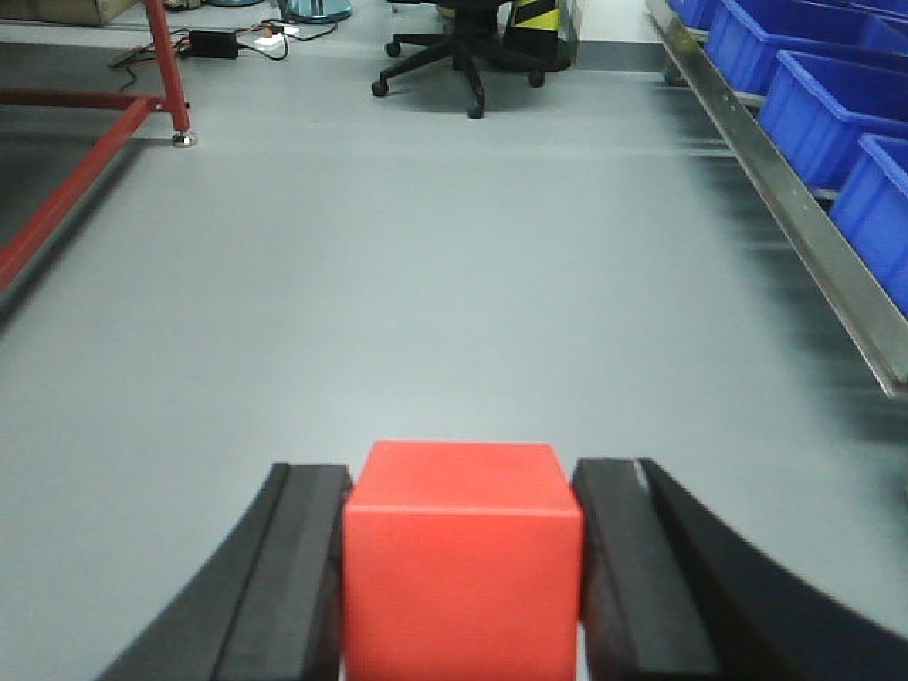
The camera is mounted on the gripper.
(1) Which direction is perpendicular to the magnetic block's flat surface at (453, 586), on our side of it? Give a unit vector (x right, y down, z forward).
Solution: (0.02, 0.14, -0.99)
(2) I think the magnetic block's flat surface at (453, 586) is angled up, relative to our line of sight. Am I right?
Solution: no
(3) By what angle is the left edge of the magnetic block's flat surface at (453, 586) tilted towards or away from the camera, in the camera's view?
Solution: towards by 1°
